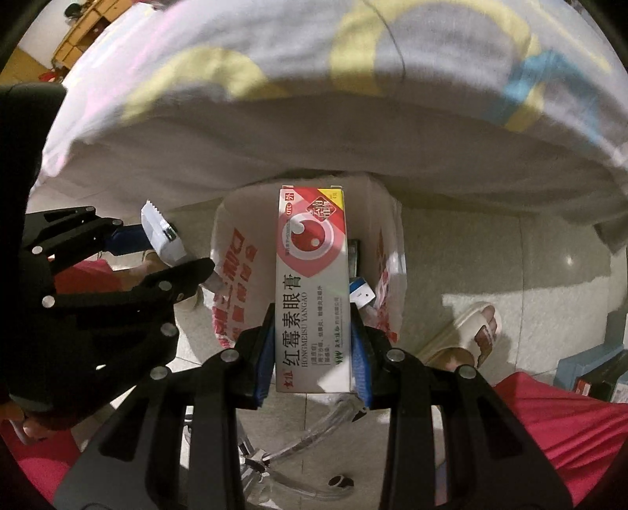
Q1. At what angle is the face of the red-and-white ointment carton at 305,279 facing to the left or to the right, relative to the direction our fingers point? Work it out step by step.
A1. Normal (right, down, forward): [0.03, -0.31, -0.95]
Fingers: [0.00, -0.27, 0.96]
Result: 2° to the right

